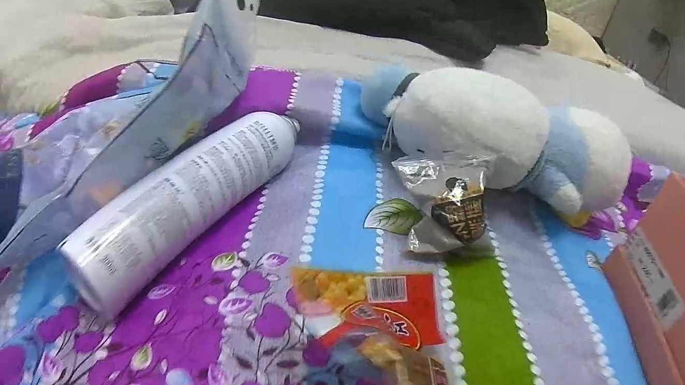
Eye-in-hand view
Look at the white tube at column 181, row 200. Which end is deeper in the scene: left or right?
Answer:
right
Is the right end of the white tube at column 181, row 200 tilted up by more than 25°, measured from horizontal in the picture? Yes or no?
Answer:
yes
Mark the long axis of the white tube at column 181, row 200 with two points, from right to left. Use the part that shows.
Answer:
column 295, row 119 and column 80, row 295
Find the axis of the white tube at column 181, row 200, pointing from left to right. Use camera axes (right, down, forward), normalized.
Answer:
[0.48, -0.48, 0.73]
